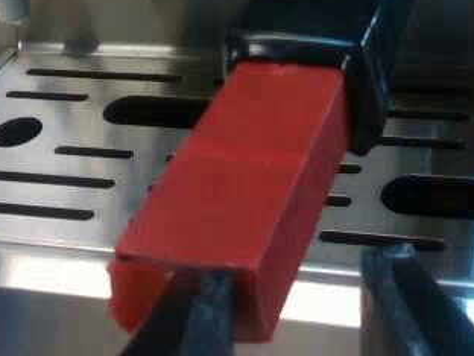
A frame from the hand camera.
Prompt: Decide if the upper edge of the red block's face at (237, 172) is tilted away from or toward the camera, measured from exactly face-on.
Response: away

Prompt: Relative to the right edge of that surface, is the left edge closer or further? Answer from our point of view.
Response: further

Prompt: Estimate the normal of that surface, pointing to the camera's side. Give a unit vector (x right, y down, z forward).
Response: (-0.16, -0.77, -0.61)

